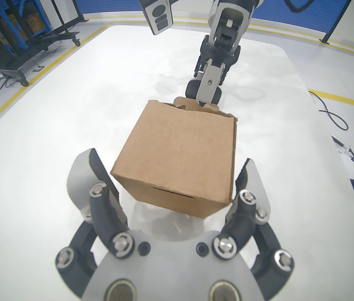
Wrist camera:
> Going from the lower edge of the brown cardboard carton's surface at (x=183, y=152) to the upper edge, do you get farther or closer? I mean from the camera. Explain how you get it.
Normal (right, down, forward): (0.04, -0.57, -0.82)
Result: farther
